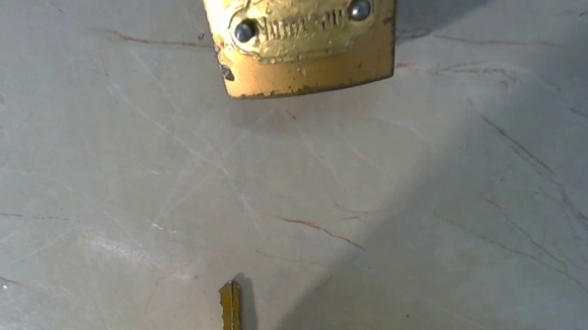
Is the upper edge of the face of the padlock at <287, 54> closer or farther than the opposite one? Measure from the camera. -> closer
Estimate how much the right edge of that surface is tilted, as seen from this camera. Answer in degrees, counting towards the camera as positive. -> 6
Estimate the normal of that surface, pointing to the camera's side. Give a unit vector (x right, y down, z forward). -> (-0.09, 0.56, -0.83)
